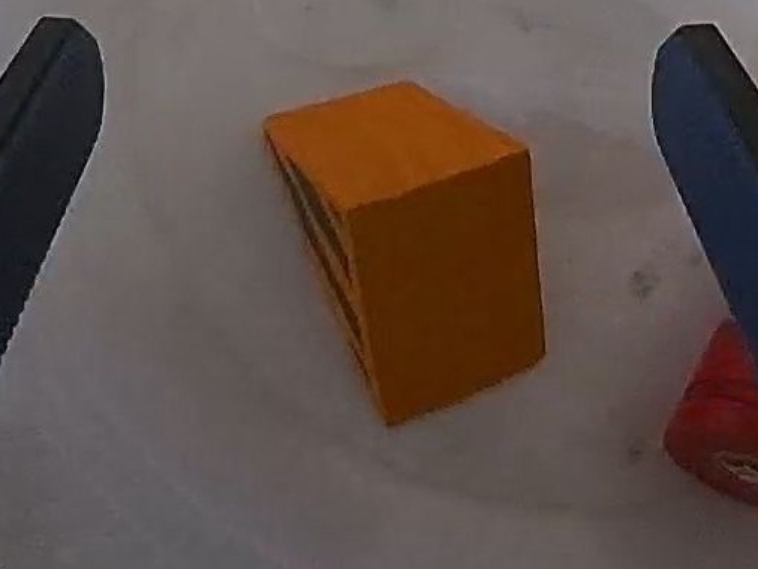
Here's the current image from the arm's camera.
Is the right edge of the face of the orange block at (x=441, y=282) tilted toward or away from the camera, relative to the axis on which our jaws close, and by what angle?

22 degrees away

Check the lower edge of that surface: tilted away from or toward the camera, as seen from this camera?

away

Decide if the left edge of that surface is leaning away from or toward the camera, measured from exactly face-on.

toward

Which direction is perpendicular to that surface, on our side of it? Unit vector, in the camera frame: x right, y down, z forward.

x=0.40, y=0.43, z=-0.81

